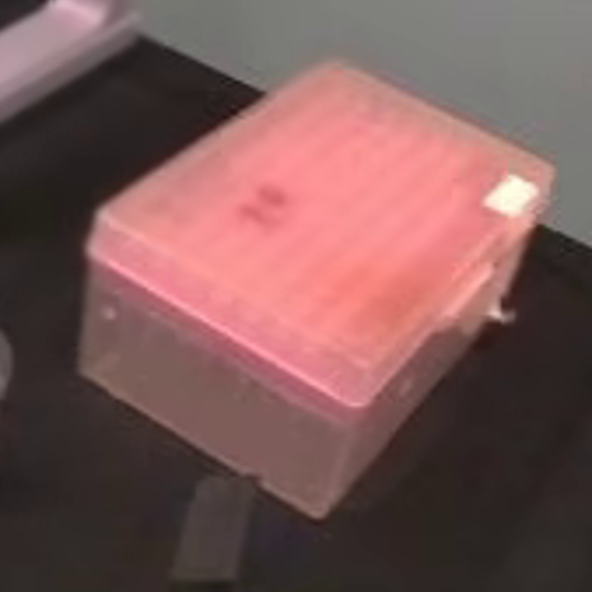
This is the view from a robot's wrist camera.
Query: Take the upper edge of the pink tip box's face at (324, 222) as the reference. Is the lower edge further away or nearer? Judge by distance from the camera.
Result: Nearer.
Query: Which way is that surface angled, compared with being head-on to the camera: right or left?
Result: Right.
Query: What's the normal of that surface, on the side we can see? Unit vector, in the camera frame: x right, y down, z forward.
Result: [0.20, -0.73, -0.66]
